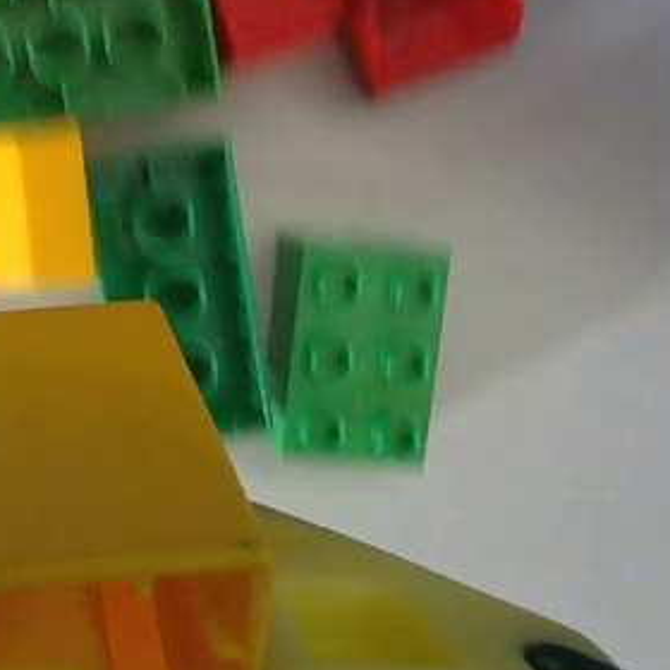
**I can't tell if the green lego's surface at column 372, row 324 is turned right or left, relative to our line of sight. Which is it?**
Right

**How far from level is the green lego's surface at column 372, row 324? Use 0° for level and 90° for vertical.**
1 degree

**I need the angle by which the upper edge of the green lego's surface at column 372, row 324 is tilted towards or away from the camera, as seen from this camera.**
12 degrees towards the camera

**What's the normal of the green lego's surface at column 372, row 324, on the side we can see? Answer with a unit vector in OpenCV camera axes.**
[0.32, 0.21, -0.92]

